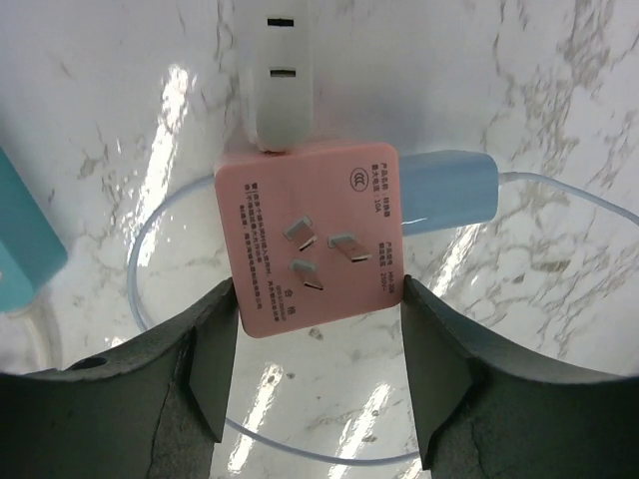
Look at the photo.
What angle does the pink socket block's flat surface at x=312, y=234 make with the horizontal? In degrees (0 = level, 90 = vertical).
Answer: 8°
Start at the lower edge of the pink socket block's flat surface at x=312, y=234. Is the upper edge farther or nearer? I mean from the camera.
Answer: nearer
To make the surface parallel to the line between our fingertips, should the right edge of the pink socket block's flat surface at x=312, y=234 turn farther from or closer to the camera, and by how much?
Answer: turn it 13° closer to the camera
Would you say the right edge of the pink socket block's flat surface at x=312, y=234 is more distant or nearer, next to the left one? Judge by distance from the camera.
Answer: more distant
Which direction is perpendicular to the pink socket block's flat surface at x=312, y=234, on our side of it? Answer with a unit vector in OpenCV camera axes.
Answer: x=0.22, y=0.29, z=-0.93
